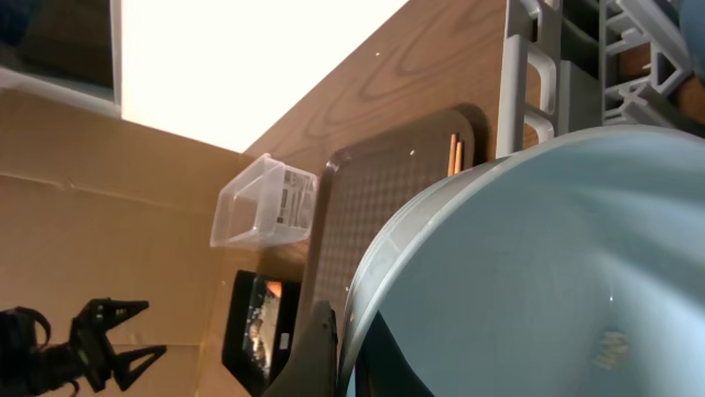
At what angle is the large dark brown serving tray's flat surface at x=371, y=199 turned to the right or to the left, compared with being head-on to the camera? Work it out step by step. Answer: Normal (right, down, forward): (-0.83, -0.22, -0.51)
Result: 56 degrees left.
